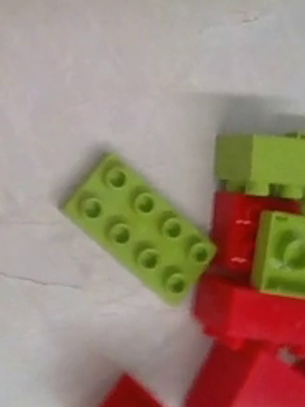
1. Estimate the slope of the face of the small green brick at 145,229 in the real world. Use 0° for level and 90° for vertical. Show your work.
Normal (right, down, forward): x=0.35, y=0.06, z=-0.94
Up: x=0.38, y=0.07, z=-0.92
Result: 2 deg
